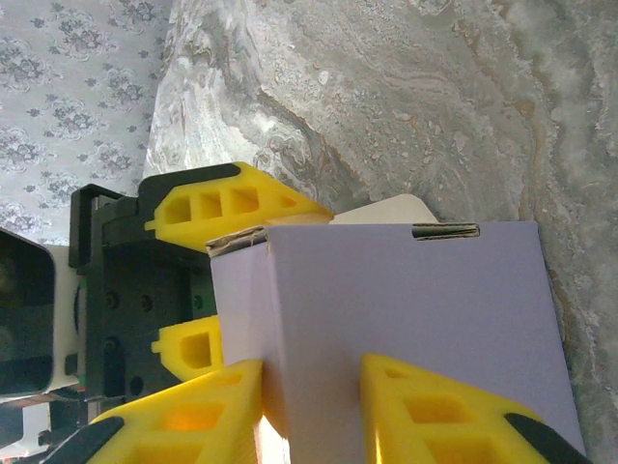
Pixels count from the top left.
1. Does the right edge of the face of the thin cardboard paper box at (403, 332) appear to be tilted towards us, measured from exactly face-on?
no
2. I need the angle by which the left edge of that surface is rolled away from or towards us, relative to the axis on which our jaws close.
36° towards
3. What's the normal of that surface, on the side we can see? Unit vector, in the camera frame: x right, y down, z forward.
(0.58, -0.18, -0.80)
